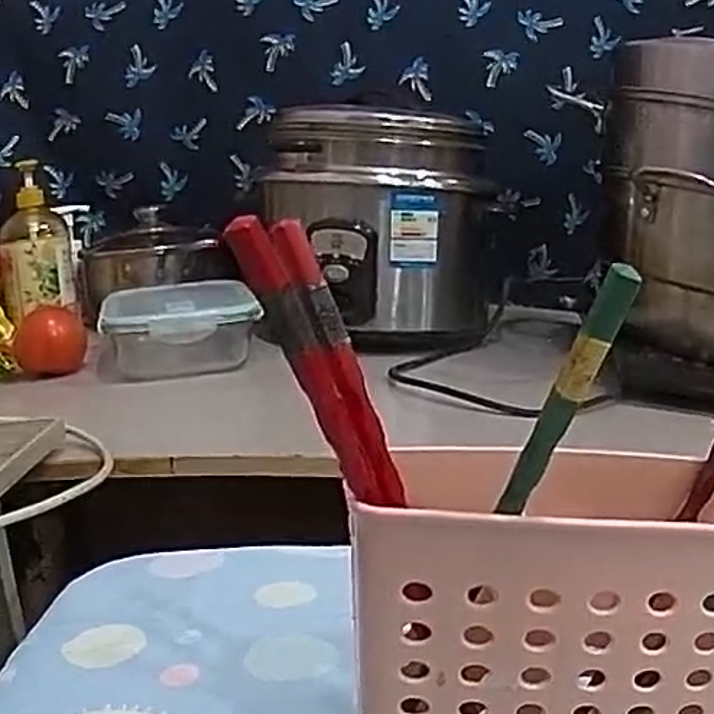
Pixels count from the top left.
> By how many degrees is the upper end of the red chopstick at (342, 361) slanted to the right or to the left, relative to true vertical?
16 deg to the left.
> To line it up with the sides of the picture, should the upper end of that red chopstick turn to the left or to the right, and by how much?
Turn it 22 deg to the right.
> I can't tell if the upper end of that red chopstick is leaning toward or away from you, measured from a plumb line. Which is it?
Toward me.
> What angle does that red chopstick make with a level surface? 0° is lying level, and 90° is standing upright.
61 deg.
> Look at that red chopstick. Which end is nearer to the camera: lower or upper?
The upper end.
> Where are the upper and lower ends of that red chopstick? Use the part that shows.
(284, 219) and (397, 506)
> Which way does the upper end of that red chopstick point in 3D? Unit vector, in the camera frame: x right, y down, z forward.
[-0.27, -0.76, -0.60]
